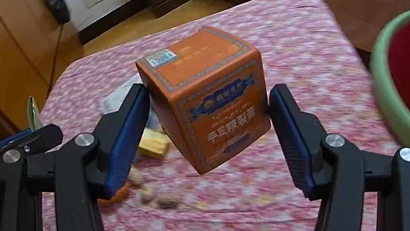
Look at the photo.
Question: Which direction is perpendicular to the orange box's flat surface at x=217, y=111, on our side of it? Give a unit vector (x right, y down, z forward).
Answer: x=0.43, y=0.46, z=-0.78

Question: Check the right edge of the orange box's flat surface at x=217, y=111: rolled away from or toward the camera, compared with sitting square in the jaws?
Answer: Away.

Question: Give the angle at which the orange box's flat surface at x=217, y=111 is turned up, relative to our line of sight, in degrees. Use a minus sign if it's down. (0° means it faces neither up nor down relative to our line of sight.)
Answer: -30

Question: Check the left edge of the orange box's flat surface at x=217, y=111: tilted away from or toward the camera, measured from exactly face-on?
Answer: Toward.

